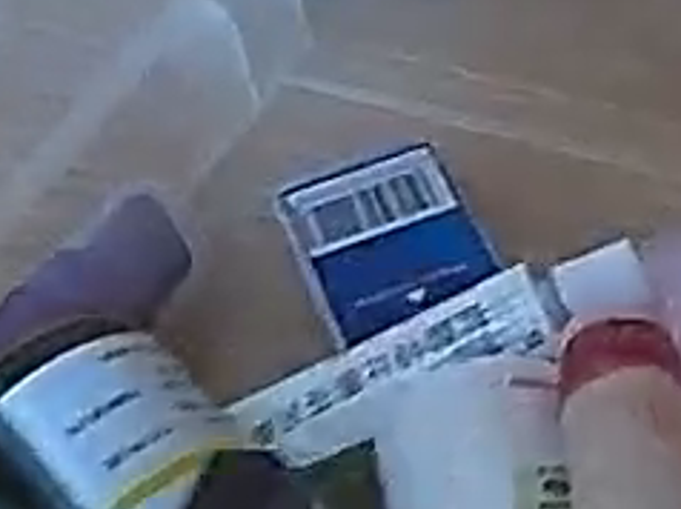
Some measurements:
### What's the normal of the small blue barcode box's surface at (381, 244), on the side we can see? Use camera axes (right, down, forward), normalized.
x=-0.20, y=-0.69, z=-0.70

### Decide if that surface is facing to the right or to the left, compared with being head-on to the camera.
left

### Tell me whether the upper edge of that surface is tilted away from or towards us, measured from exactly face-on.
away

